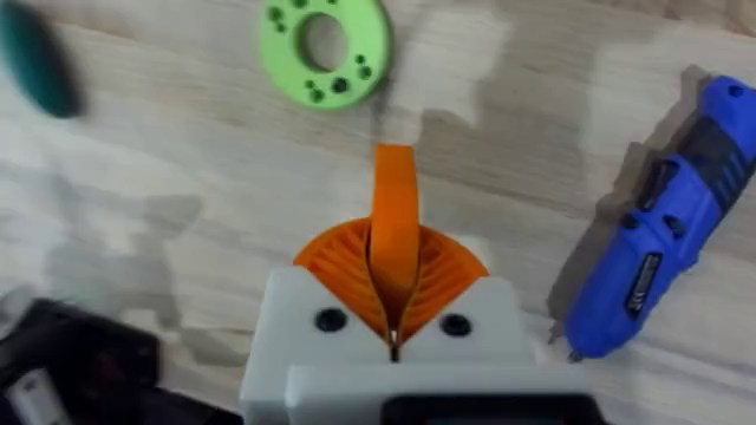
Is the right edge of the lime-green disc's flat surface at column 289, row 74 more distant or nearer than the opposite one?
Nearer.

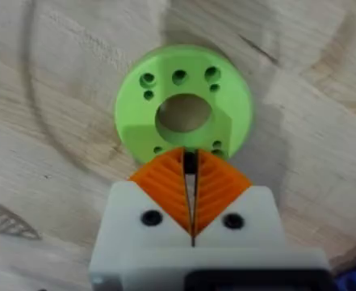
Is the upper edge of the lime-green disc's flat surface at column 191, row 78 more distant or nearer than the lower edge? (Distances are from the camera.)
Nearer.

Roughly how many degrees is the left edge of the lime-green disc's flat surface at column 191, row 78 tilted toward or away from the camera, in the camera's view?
3° toward.

